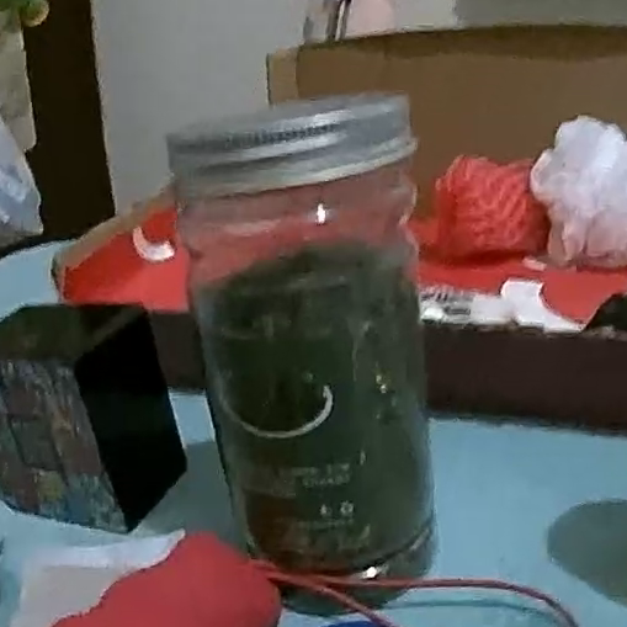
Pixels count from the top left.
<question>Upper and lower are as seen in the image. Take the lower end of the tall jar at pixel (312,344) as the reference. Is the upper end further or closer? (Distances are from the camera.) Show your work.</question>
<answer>Ends: upper (294,101); lower (346,587)
Axis, lower to upper (right, down, forward): x=-0.11, y=-0.94, z=-0.33
Result: Closer.</answer>
